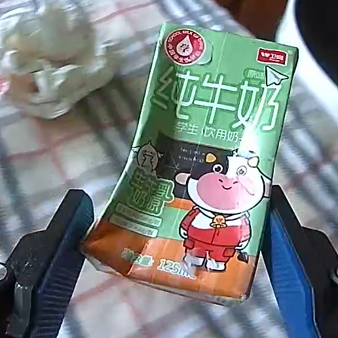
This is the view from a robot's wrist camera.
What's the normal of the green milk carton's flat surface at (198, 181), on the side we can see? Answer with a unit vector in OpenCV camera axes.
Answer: [-0.08, -0.36, -0.93]
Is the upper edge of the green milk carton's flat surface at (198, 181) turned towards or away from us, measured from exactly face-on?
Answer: Away
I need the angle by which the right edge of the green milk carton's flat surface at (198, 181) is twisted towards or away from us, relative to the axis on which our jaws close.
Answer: 5 degrees towards
